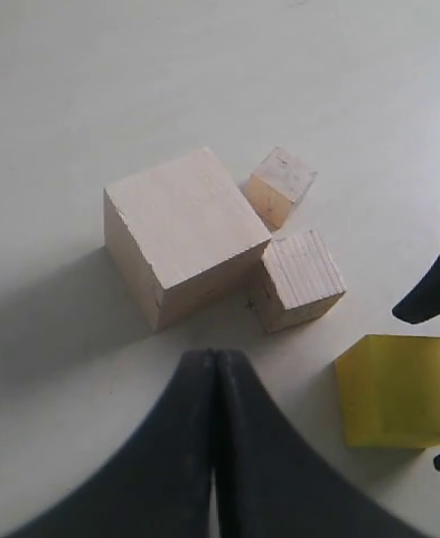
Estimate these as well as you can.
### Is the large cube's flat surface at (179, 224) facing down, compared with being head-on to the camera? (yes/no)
No

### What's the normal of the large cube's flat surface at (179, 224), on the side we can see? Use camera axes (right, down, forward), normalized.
x=0.17, y=-0.44, z=-0.88

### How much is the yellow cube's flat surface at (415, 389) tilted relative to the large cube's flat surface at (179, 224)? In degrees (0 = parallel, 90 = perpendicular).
2°

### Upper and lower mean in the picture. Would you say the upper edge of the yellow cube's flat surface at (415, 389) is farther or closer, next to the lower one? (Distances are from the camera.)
Farther

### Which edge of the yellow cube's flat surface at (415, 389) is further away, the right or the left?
Right

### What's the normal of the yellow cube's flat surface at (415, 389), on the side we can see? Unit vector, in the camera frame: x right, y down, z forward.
x=0.15, y=-0.42, z=-0.90

